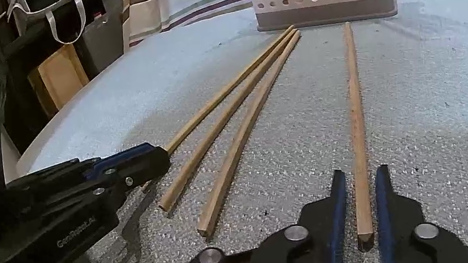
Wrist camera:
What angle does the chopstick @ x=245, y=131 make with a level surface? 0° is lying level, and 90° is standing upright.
1°

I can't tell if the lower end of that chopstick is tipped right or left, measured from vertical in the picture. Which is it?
Left

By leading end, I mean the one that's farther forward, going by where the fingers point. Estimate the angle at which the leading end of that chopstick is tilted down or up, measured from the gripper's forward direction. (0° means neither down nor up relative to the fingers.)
22° up

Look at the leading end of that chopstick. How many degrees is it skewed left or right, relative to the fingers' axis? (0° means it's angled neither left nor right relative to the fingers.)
1° right

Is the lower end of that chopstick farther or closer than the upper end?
Closer

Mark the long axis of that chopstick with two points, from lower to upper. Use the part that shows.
x=202, y=235 and x=298, y=31

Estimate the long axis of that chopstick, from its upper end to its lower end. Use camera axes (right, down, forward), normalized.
x=-0.35, y=0.65, z=-0.67

